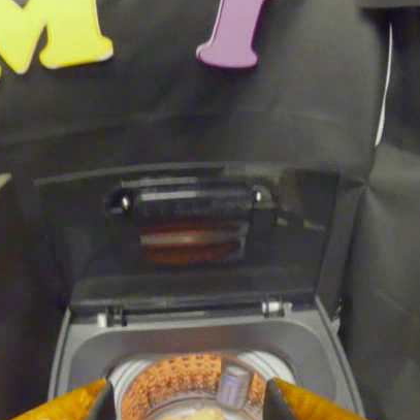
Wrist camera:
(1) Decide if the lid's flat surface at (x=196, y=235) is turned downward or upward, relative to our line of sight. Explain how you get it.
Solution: Normal (right, down, forward): x=0.07, y=0.42, z=-0.90
Result: down
